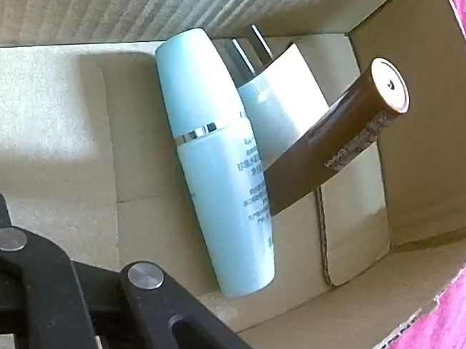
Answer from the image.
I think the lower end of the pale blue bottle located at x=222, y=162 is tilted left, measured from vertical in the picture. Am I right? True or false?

false

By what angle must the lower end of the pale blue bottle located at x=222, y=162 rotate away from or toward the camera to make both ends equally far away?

turn it toward the camera by 4 degrees

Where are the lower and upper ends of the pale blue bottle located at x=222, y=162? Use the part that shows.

x=253, y=293 and x=175, y=35

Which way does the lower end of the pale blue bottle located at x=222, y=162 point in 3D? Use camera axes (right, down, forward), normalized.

[0.34, 0.94, 0.09]

